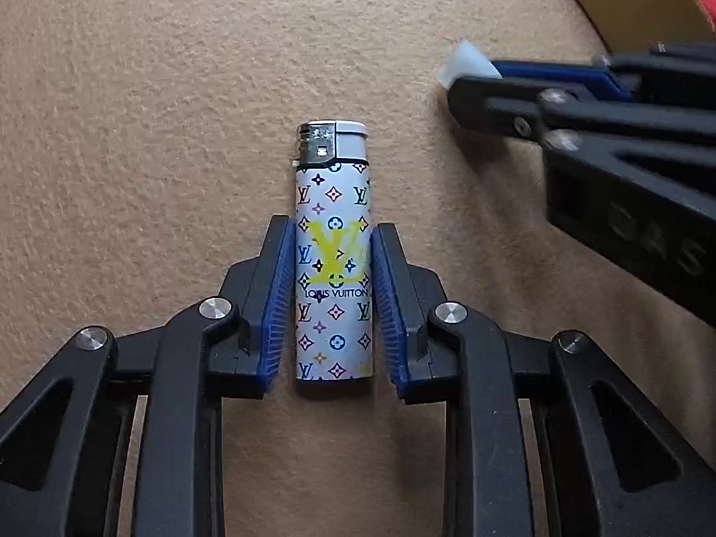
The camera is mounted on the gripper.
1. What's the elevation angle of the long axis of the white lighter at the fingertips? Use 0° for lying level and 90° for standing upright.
1 deg
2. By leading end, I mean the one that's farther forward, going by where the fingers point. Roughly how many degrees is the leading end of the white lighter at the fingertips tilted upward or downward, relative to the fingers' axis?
upward by 52 deg
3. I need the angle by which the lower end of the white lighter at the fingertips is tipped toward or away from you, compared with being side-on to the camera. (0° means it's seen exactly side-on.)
toward me by 5 deg
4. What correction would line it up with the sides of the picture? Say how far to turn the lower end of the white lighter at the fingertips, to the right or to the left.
turn it to the right by 1 deg
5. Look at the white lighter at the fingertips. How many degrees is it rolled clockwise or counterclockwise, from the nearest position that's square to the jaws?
clockwise by 1 deg
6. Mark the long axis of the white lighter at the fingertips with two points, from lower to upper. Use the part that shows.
x=331, y=384 and x=336, y=120
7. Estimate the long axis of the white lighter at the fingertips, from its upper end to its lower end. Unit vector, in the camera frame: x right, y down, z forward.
(-0.01, 1.00, -0.04)
